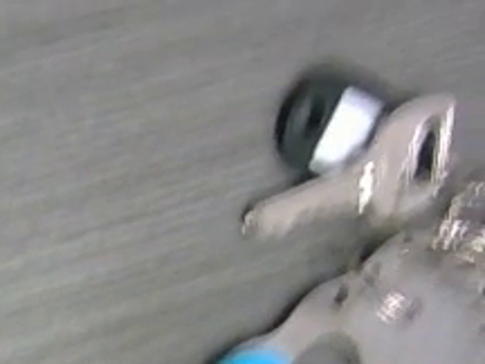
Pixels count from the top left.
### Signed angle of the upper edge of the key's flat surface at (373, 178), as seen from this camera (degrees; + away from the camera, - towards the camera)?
-7

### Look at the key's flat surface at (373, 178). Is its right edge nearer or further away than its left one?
Further away.

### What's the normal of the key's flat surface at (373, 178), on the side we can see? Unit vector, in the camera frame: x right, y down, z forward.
x=0.70, y=0.06, z=-0.72

